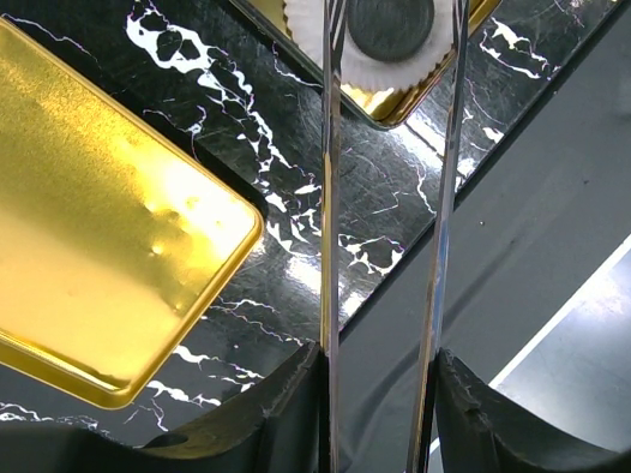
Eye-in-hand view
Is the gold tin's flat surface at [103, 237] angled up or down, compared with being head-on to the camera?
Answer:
Down
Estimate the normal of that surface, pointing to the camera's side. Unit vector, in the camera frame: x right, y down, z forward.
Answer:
x=0.04, y=0.29, z=-0.95
